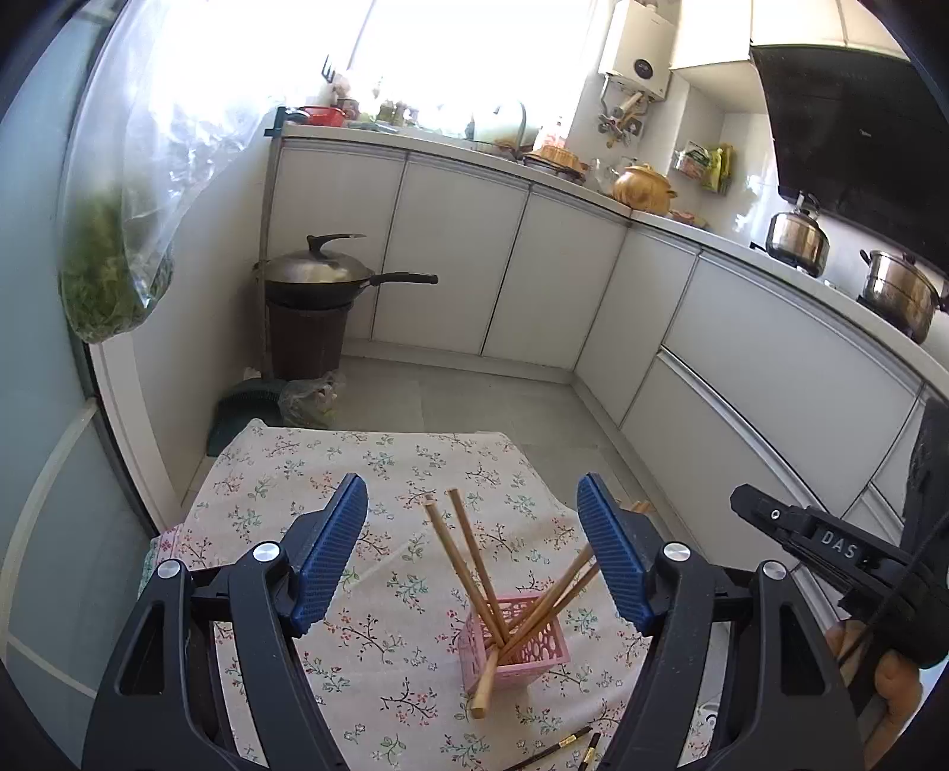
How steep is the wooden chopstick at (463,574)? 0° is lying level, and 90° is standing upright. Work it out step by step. Ends: upper (428,501); lower (501,644)
Axis, lower to upper (right, down, forward): [-0.34, -0.93, -0.14]
Up: [0.25, -0.83, -0.50]
Result: 49°.
